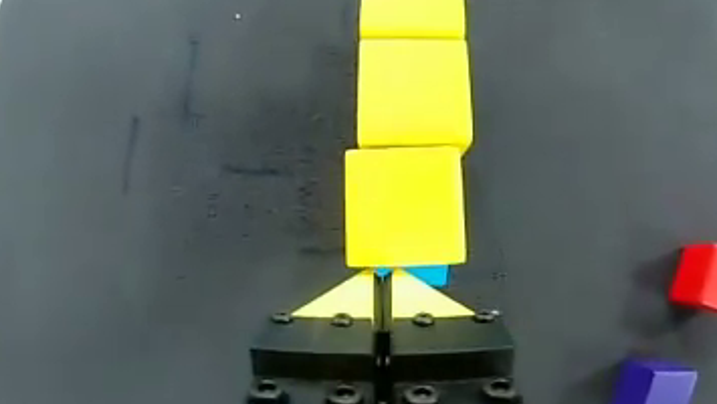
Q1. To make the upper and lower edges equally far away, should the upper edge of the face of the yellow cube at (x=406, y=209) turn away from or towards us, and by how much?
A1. turn it 4° towards us

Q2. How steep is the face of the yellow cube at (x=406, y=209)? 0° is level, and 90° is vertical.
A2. 1°

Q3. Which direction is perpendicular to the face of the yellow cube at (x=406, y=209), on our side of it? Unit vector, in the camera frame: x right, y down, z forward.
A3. (-0.09, -0.09, -0.99)

